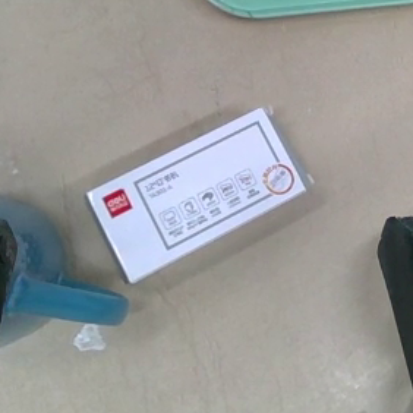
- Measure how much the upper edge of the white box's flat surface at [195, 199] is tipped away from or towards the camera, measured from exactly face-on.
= Away by 5°
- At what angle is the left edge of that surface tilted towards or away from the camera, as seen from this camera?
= Towards by 5°
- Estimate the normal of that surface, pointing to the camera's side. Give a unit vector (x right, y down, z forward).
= (0.10, -0.07, -0.99)
